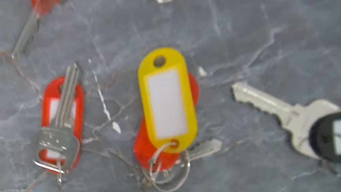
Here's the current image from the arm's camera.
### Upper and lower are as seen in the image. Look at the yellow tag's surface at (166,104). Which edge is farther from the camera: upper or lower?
The upper edge.

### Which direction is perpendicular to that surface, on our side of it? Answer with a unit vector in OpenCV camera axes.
[0.00, -0.27, -0.96]

